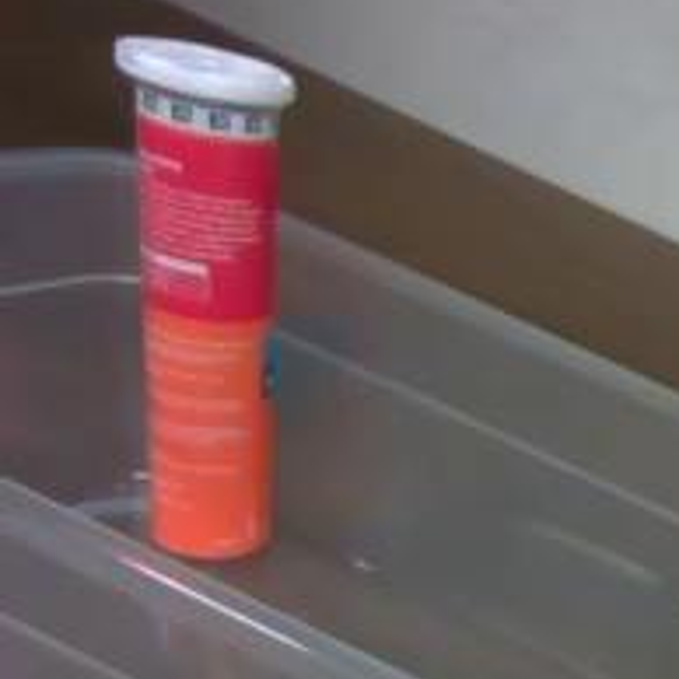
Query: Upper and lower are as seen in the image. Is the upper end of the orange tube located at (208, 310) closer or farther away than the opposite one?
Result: Closer.
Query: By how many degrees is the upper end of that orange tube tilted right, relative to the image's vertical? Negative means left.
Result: 0
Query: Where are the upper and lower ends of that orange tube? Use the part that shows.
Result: (209, 48) and (205, 558)
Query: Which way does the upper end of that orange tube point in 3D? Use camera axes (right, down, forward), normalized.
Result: (0.09, -0.89, -0.45)
